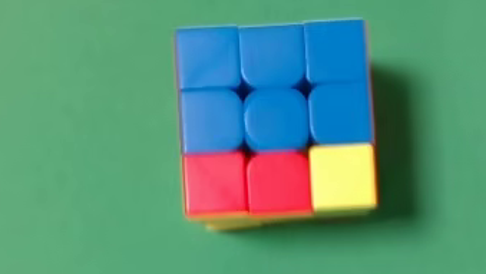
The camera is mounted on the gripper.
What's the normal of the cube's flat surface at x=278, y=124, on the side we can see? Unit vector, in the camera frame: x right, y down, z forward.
x=-0.10, y=-0.15, z=-0.98

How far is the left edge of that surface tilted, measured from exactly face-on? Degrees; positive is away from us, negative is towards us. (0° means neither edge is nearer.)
3

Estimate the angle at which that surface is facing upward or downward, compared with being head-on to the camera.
9° upward.

